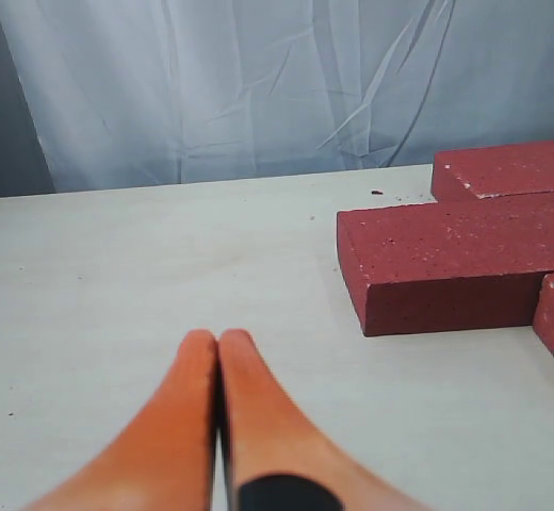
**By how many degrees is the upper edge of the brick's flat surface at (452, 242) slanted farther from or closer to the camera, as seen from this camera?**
60° farther

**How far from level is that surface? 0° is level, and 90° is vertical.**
1°

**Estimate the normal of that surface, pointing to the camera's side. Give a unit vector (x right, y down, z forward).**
x=-0.05, y=-0.85, z=-0.53

